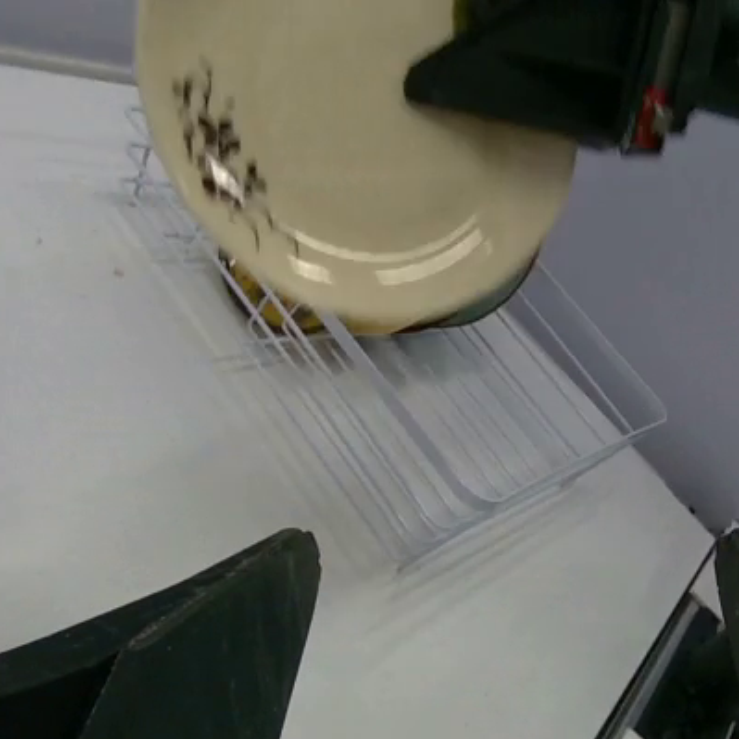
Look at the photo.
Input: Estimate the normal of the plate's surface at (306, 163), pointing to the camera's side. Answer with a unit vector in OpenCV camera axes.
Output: [0.25, 0.16, -0.95]
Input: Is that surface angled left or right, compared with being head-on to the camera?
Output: Right.
